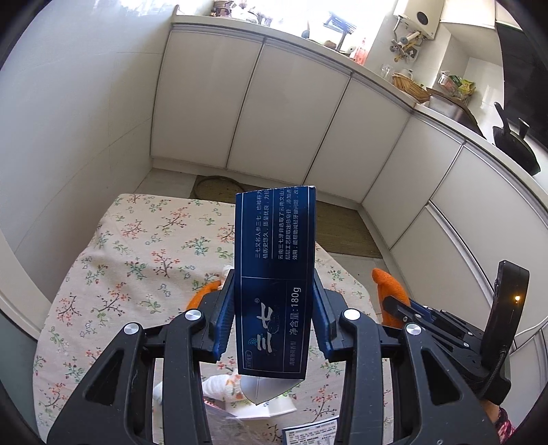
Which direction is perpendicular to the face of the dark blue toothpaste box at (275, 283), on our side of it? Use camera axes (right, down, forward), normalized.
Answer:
(-0.16, -0.08, -0.98)
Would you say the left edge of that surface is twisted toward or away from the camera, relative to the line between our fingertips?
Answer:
Away from the camera
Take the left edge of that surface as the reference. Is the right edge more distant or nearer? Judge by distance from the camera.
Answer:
Nearer
